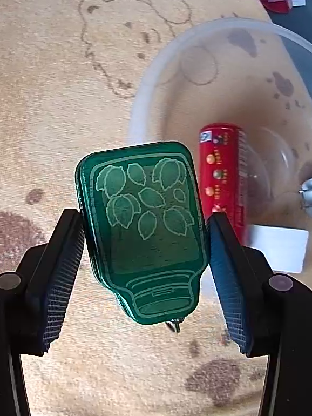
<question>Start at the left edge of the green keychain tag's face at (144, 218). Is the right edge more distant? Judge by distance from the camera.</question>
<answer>yes</answer>
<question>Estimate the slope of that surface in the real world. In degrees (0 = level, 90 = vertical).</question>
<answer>11°</answer>
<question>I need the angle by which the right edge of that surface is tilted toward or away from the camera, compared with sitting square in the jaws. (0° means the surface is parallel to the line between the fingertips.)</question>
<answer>away from the camera by 7°</answer>
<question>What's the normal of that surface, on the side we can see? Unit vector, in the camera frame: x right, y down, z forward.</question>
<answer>x=0.17, y=0.05, z=-0.98</answer>
